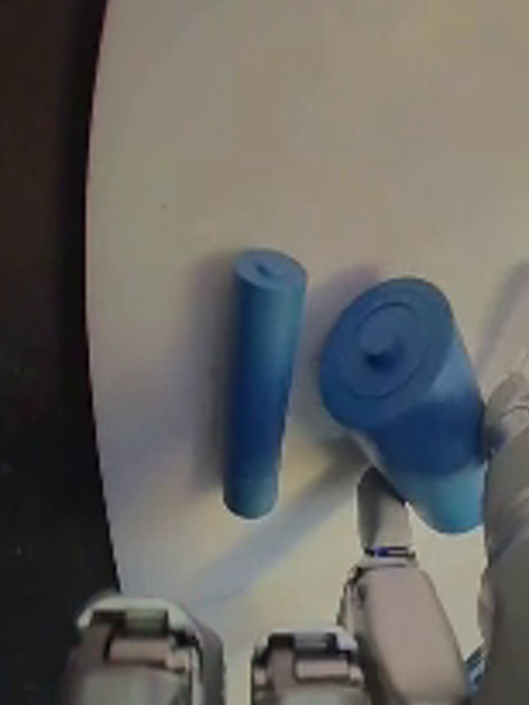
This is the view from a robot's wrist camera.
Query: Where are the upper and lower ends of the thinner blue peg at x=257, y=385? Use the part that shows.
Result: x=273, y=252 and x=249, y=517
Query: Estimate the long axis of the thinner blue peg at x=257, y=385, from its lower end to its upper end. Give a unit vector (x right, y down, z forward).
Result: x=0.10, y=-0.86, z=-0.50
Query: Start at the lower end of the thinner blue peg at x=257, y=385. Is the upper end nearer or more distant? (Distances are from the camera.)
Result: nearer
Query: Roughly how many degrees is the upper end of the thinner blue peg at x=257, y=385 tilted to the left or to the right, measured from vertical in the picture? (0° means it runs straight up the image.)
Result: 5° right
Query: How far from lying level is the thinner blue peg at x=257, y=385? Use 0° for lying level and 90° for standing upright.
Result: 1°
